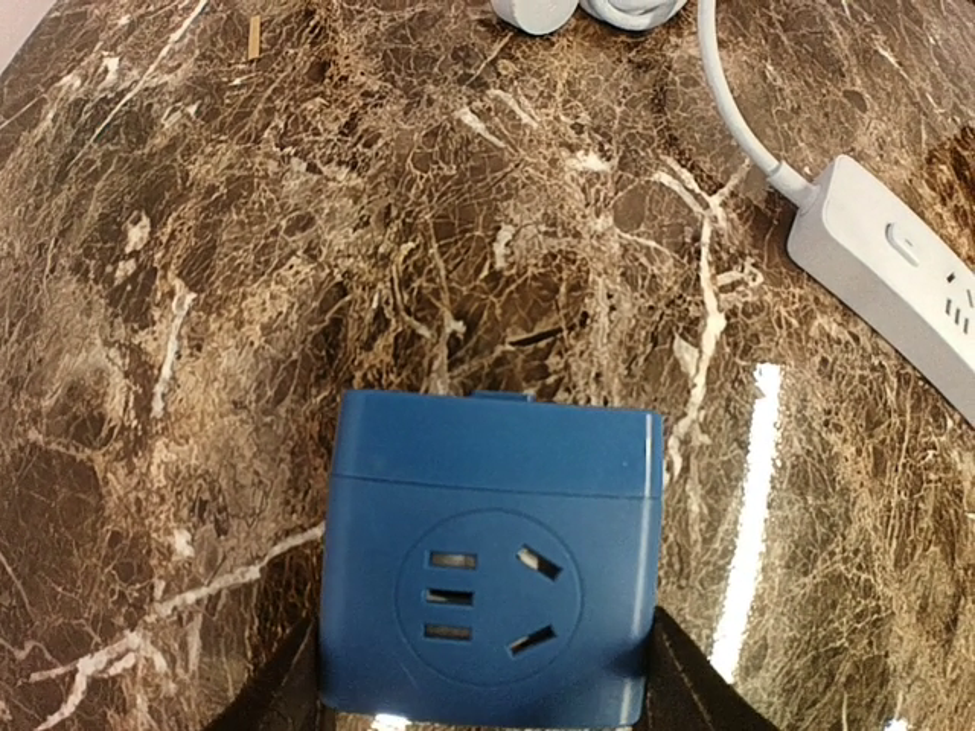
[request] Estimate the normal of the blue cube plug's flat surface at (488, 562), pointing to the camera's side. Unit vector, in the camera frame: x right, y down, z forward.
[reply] (0.03, -0.23, -0.97)
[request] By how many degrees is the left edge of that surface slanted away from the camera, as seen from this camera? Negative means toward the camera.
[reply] -2
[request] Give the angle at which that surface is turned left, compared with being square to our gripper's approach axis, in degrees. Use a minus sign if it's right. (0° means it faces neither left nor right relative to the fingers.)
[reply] -2
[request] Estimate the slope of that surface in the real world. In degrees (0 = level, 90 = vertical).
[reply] 2 deg.
